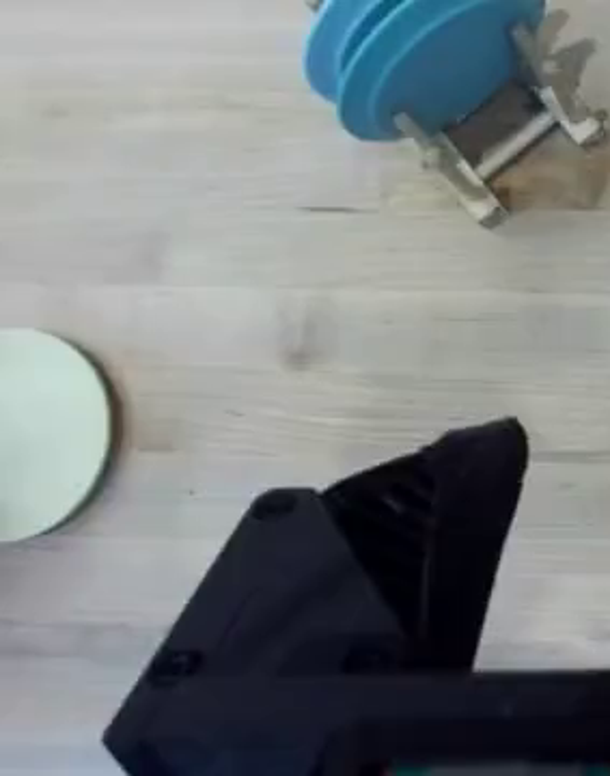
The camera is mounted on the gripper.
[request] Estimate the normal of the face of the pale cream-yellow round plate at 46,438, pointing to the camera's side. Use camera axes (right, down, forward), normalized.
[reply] [-0.50, -0.08, -0.86]
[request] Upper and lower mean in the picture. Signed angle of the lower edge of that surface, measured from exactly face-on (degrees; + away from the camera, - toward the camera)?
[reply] -3
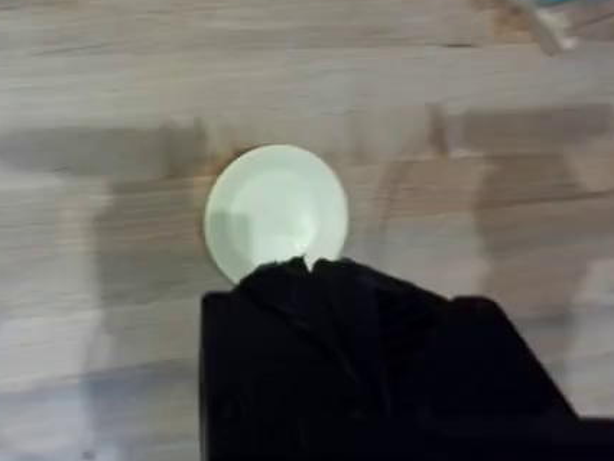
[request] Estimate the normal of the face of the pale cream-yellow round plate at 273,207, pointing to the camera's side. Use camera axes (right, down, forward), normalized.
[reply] [0.40, 0.11, -0.91]
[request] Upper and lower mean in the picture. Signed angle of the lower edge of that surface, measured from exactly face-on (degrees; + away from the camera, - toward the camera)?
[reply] 4
